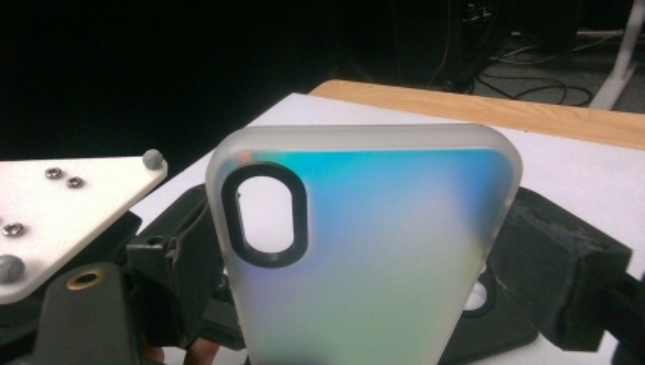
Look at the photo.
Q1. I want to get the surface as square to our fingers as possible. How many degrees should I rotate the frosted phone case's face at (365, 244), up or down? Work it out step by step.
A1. Normal (right, down, forward): x=0.05, y=0.51, z=-0.86
Fingers: x=-0.01, y=-0.30, z=0.95
Result: turn it up by 13 degrees

